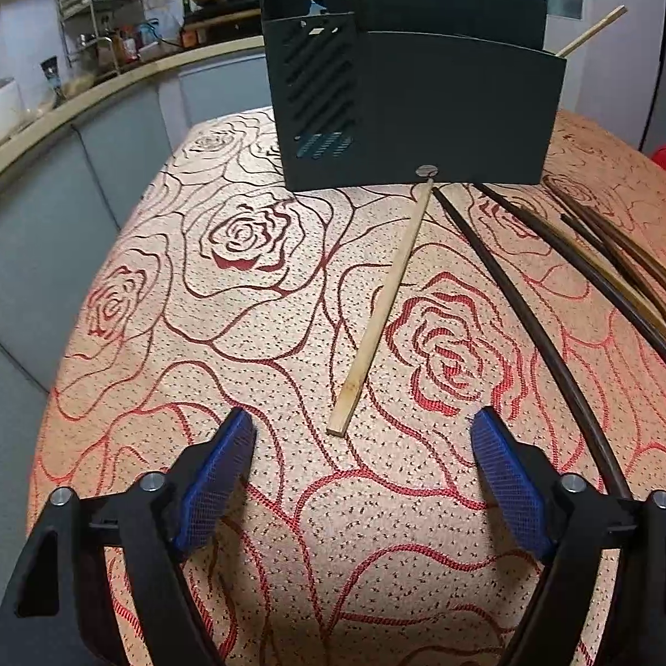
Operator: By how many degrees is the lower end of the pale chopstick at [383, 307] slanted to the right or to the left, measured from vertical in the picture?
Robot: 21° left.
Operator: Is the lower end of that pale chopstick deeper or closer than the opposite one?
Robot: Closer.
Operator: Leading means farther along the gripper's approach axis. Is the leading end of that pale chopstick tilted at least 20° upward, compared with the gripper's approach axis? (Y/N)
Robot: Y
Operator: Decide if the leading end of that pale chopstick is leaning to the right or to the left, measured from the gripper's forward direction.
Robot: Right.
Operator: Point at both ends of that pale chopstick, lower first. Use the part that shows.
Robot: [333, 436] and [431, 178]
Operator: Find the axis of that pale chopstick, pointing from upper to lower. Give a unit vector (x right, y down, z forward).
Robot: (-0.36, 0.75, -0.56)
